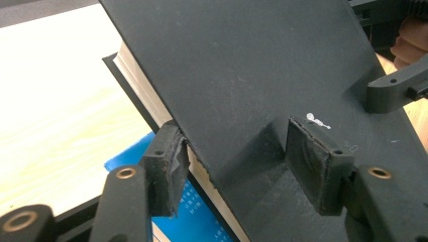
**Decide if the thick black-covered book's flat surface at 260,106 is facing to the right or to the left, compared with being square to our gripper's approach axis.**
right

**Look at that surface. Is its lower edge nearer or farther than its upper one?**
nearer

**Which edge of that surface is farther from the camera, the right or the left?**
right

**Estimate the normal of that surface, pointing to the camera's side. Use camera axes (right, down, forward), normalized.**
(0.33, -0.12, -0.94)

